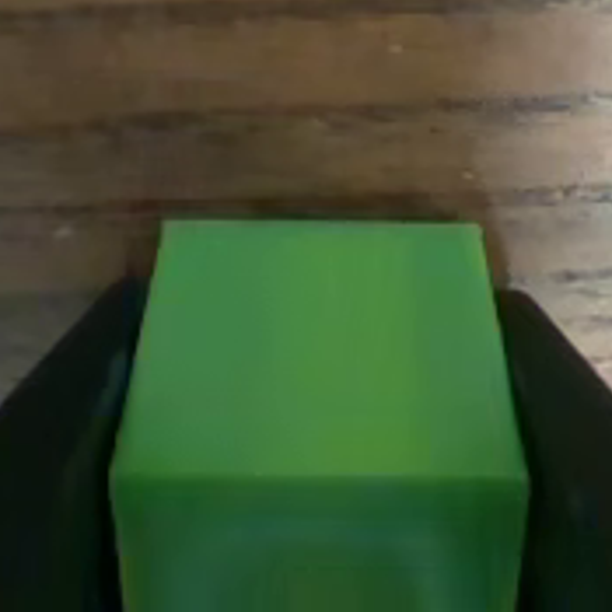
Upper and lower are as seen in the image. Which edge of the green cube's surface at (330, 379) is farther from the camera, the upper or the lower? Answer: the upper edge
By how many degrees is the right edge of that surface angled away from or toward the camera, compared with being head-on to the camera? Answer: away from the camera by 2 degrees
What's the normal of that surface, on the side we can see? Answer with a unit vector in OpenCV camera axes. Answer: [0.02, -0.73, -0.69]
